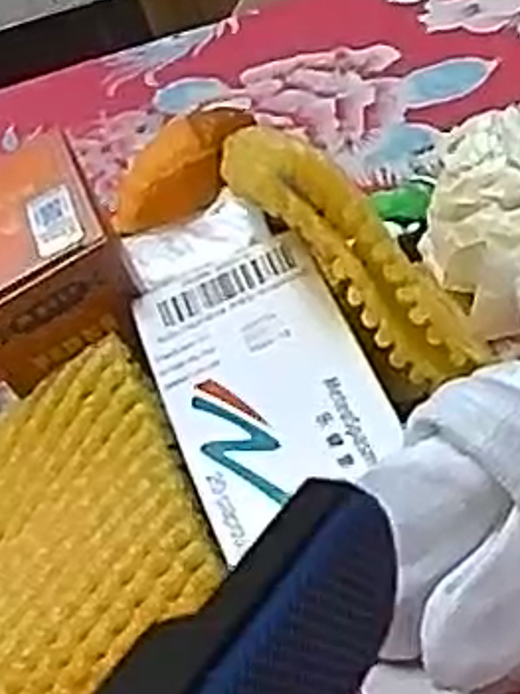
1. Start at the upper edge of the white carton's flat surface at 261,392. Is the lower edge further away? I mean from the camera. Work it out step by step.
Normal (right, down, forward): (-0.28, -0.57, -0.77)
Result: no
